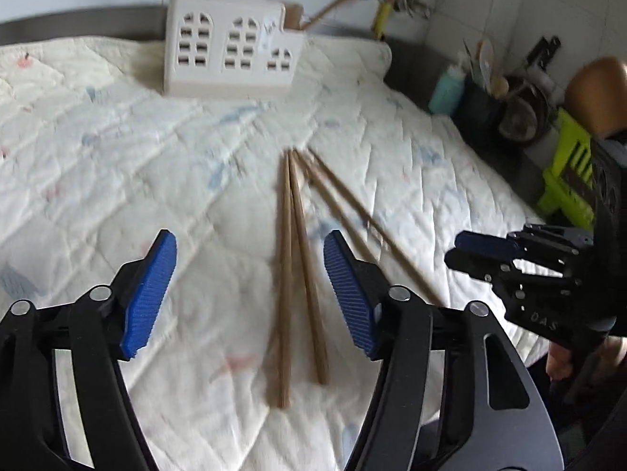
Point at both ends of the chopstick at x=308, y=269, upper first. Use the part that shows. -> x=287, y=151 and x=323, y=384
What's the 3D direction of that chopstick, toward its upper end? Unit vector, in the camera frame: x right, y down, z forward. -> (-0.16, -0.80, 0.58)
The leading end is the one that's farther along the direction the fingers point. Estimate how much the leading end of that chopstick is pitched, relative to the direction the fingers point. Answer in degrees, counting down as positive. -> -23
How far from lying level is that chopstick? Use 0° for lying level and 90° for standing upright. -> 1 degree
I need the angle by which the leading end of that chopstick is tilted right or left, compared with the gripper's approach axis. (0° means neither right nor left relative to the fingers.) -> 1 degree left
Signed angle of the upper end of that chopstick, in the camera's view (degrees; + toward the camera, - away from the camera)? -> -35
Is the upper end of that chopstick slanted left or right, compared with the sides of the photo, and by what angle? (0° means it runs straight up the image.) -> 9 degrees left
